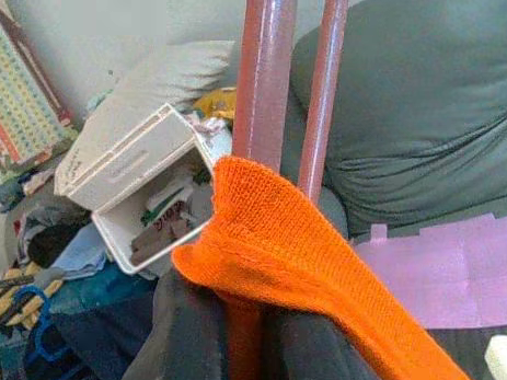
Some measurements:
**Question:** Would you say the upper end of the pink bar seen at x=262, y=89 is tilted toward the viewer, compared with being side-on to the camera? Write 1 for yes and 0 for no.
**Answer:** 0

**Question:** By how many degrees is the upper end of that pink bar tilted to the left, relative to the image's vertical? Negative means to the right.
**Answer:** -5

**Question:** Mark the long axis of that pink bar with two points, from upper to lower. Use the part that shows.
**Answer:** x=271, y=0 and x=255, y=169

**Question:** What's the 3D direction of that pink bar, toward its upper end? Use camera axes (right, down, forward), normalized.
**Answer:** x=0.09, y=-0.98, z=0.18

